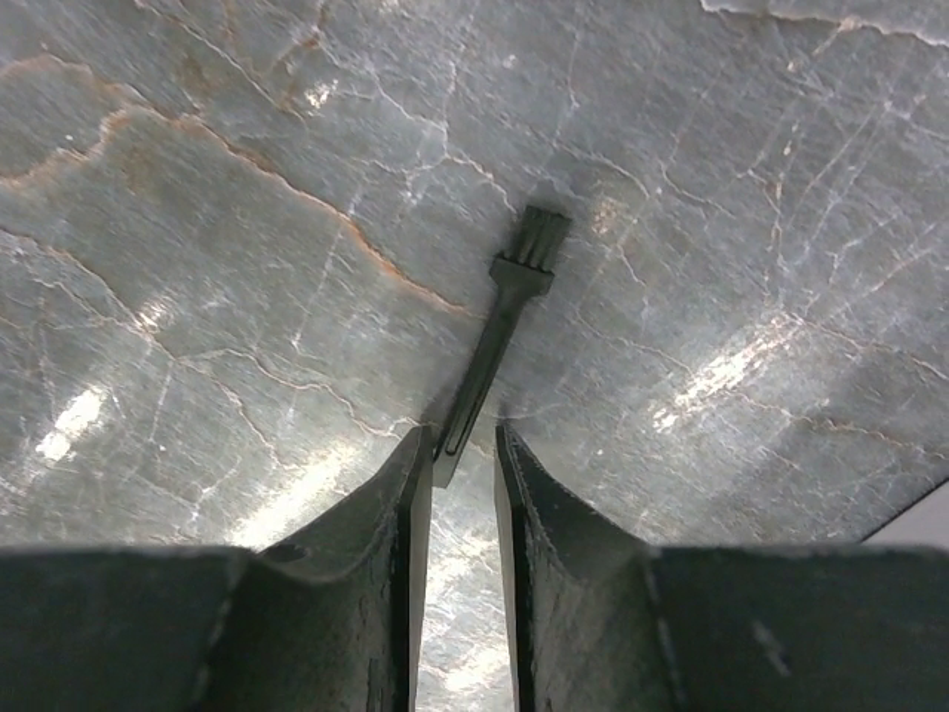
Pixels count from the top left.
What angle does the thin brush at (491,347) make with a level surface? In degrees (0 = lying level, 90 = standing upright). 1 degree
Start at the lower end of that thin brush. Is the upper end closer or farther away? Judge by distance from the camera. Closer
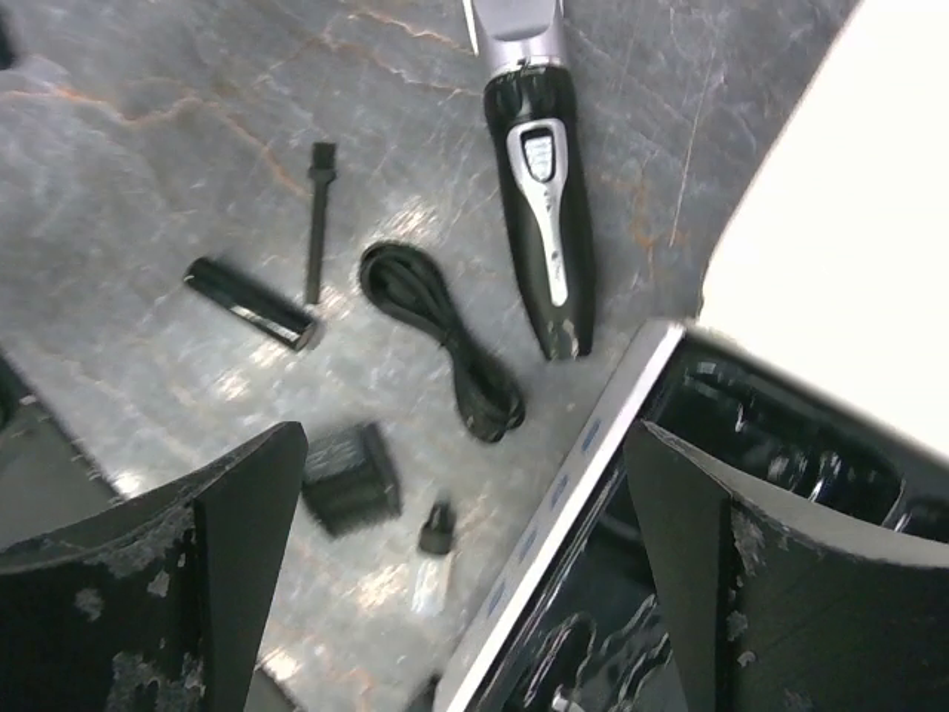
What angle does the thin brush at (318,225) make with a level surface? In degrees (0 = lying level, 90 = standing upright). 1 degree
